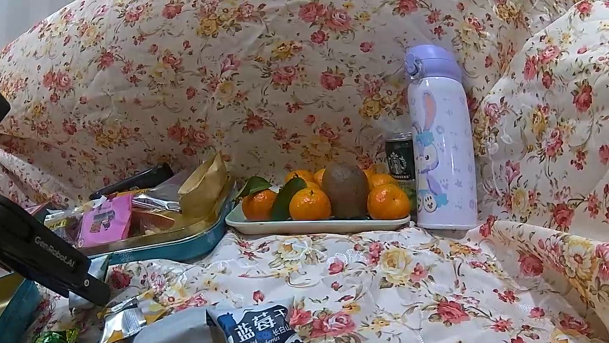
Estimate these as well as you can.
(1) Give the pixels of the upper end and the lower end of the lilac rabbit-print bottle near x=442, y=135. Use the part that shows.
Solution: x=426, y=45 and x=447, y=228
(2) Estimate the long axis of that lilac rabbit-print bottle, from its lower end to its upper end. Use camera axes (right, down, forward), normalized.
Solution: x=-0.05, y=-0.99, z=0.13
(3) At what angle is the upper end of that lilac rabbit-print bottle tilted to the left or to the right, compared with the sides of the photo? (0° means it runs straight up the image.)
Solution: 7° to the left.
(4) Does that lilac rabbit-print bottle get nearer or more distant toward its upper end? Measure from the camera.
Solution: More distant.
